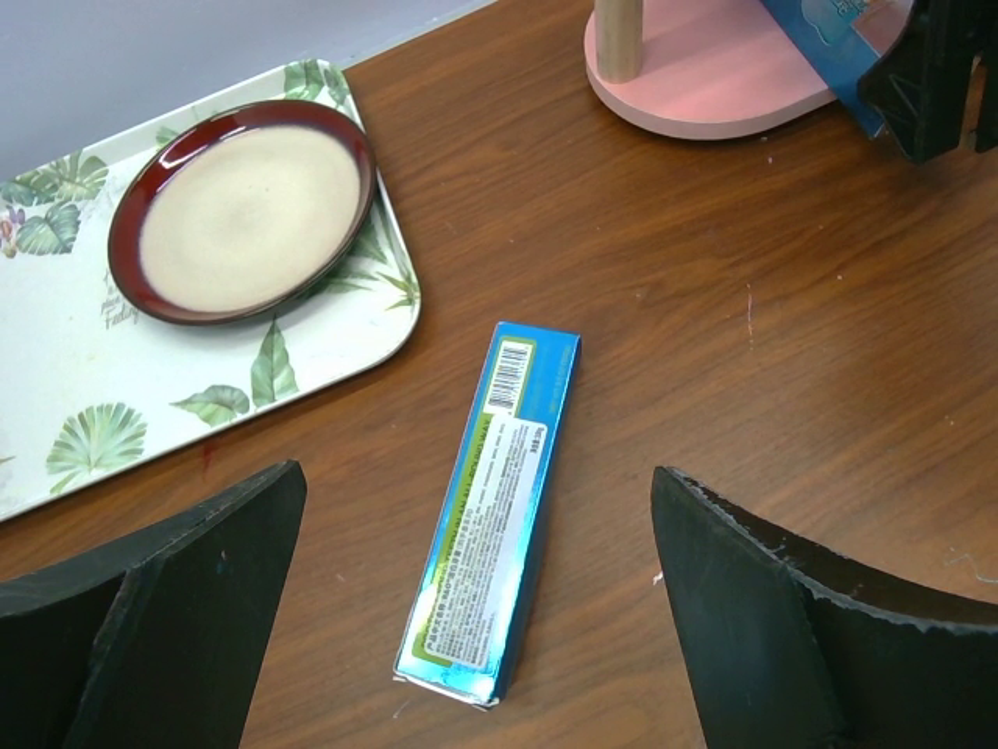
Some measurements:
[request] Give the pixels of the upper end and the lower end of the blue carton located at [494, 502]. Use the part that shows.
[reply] [529, 324] and [455, 701]
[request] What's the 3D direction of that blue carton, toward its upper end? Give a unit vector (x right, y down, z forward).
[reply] (0.19, -0.91, 0.38)
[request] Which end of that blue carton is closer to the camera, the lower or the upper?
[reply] lower
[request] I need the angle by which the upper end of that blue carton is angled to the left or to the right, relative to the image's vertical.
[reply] 11° right
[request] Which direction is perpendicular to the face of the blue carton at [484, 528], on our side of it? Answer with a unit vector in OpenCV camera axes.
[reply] (-0.17, -0.41, -0.90)
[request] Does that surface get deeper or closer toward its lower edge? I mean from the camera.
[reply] closer
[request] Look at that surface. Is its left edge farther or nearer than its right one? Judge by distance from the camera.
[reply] farther
